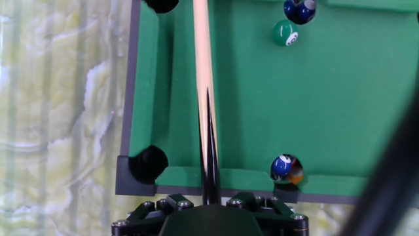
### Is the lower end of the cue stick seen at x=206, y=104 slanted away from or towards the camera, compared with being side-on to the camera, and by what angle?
5° towards the camera

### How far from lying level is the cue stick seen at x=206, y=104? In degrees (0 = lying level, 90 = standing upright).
3°

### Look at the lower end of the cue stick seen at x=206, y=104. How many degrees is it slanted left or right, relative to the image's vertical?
4° right

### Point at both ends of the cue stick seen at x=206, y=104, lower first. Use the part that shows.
x=212, y=204 and x=199, y=0

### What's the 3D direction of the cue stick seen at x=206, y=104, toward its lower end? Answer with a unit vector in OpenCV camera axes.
[0.06, 1.00, -0.04]

